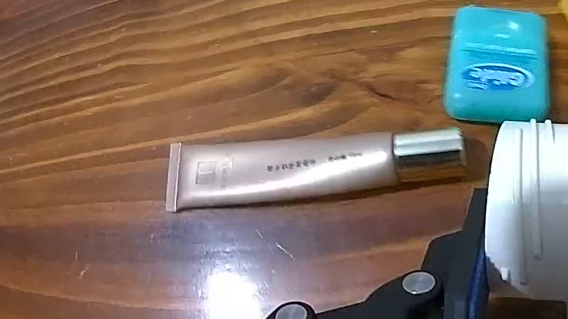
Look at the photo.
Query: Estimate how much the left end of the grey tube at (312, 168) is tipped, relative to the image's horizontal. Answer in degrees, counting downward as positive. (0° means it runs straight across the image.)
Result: 6
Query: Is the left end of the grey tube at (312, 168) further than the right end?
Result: Yes.
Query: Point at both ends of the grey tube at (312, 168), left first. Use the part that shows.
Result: (162, 181) and (464, 149)
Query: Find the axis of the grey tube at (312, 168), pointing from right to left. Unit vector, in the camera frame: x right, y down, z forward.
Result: [-0.89, 0.11, 0.44]
